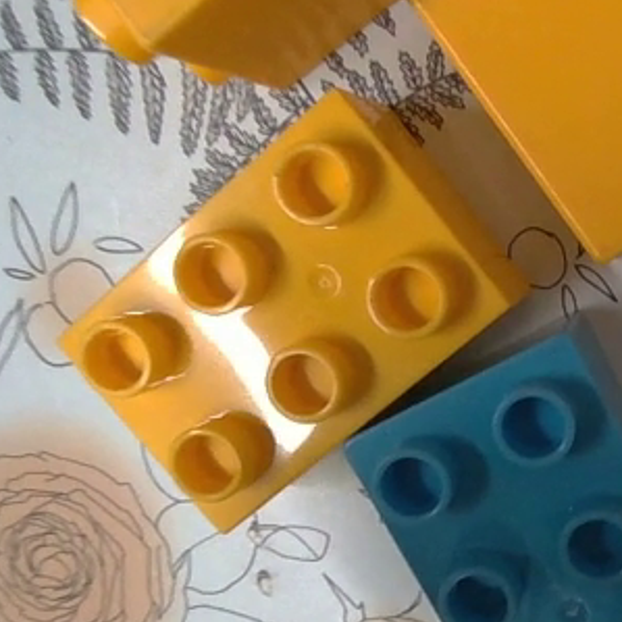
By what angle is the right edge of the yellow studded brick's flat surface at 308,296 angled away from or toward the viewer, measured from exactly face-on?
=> 23 degrees toward
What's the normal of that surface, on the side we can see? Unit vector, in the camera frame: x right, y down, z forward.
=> [-0.39, 0.13, -0.91]
